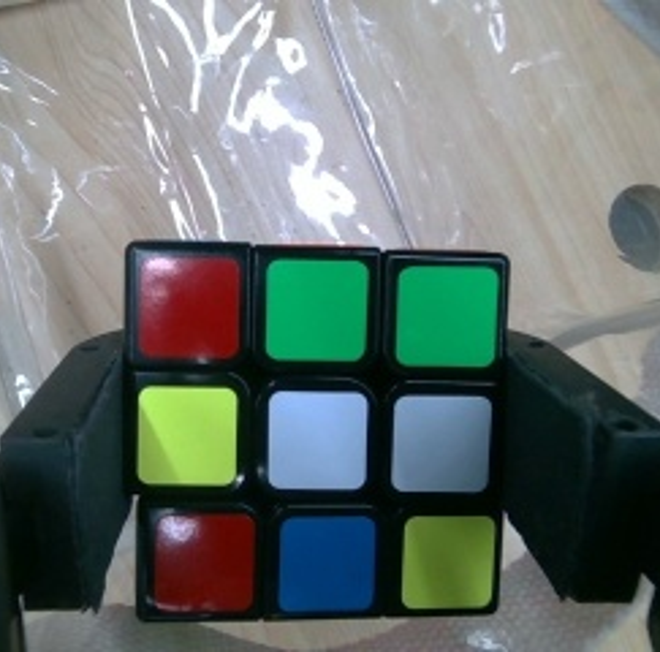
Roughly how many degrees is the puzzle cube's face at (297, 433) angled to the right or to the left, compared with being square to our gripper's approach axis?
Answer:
Right by 1°.
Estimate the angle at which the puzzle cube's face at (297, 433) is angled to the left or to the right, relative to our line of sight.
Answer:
Right by 5°.
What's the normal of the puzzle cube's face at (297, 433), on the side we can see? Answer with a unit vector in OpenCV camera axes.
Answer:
x=0.14, y=0.03, z=-0.99
